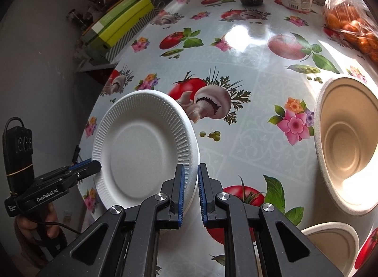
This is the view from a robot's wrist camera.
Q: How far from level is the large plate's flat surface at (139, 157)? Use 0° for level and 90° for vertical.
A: 9°
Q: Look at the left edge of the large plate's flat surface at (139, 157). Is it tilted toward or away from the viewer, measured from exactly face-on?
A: Away
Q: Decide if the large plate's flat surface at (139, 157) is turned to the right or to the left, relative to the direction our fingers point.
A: Left
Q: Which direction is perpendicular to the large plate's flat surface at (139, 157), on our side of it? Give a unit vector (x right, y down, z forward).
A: x=-0.41, y=-0.17, z=-0.90
